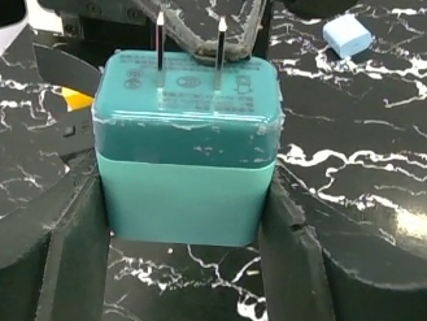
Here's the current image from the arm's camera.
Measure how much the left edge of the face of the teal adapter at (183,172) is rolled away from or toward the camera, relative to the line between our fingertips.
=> 3 degrees away from the camera.
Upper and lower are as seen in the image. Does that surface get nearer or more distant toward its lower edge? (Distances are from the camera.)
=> More distant.
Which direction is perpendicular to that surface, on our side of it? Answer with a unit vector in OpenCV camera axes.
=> x=-0.04, y=0.71, z=-0.70
